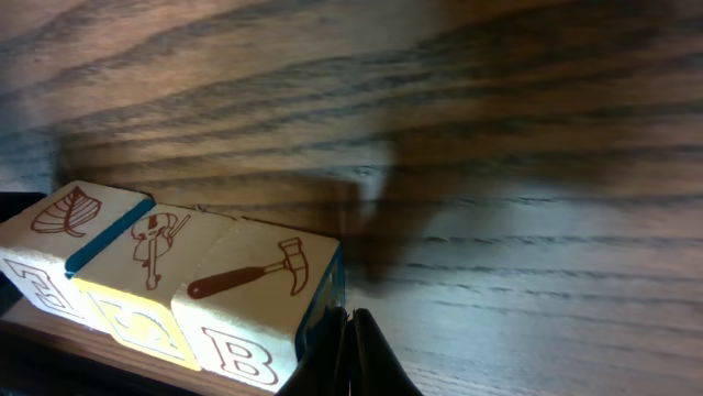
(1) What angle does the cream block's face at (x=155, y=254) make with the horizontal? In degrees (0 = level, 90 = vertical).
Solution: 90°.
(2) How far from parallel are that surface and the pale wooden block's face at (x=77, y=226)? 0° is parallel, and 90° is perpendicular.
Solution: 1°.
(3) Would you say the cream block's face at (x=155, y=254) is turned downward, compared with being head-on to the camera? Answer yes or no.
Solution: No.
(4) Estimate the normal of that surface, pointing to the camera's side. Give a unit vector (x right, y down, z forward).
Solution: (-0.03, -0.80, -0.59)
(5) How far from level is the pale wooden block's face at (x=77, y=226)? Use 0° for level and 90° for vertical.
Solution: 89°.
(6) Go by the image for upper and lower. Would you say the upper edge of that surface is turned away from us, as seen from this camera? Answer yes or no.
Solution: Yes.
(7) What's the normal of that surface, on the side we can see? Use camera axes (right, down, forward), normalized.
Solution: (-0.01, -0.81, -0.59)
